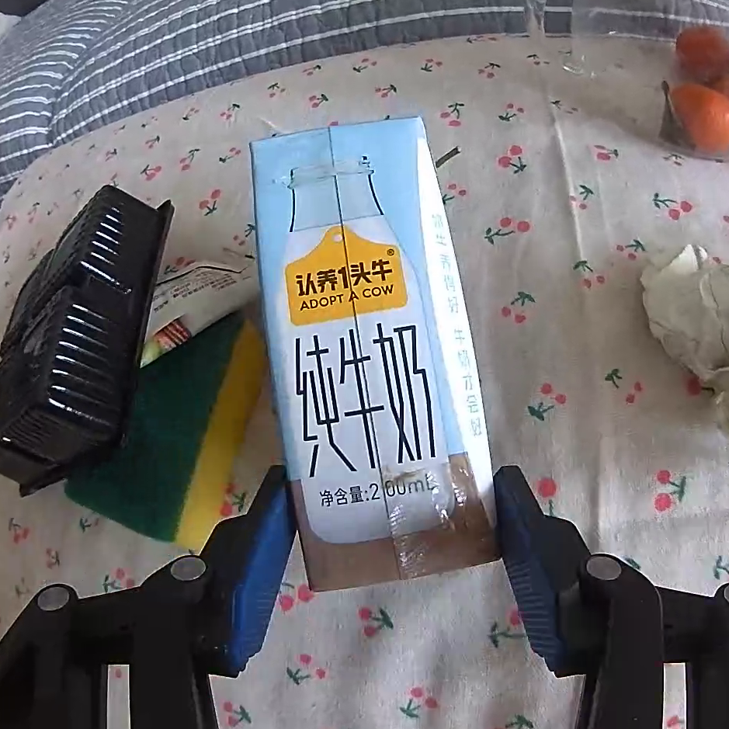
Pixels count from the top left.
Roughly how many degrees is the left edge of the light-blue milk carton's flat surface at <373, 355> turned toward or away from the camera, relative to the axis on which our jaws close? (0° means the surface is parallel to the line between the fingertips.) Away by 2°.
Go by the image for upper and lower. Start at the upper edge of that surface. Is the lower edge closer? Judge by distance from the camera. Yes.
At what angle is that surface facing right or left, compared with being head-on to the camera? Left by 5°.
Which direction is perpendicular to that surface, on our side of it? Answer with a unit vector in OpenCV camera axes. [-0.10, -0.12, -0.99]
